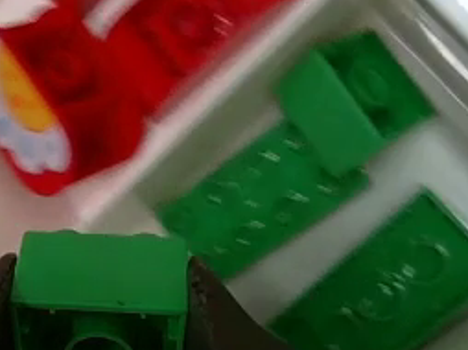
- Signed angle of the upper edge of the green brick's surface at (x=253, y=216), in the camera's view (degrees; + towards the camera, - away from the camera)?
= 16
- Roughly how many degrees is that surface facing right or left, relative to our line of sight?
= 12 degrees left
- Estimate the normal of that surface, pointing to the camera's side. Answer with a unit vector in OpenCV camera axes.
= (-0.23, 0.22, -0.95)
